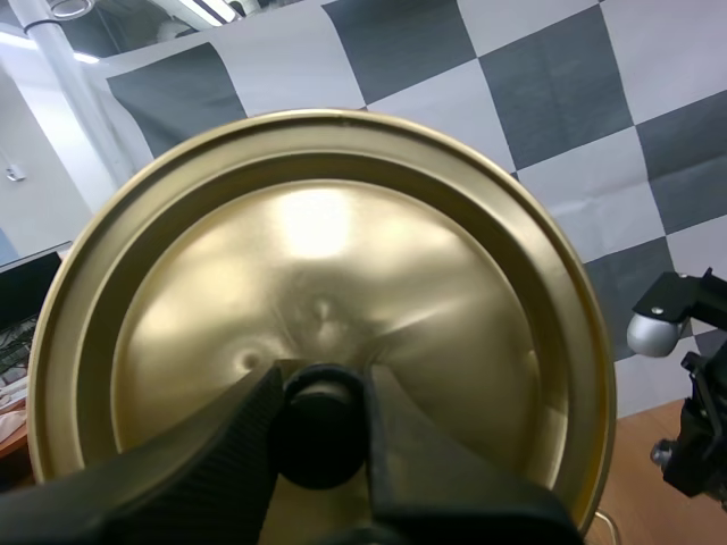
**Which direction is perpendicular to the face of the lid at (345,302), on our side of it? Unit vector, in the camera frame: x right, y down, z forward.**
[0.01, -0.10, -0.99]

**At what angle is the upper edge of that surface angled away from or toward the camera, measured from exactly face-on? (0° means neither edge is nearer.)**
away from the camera by 2 degrees

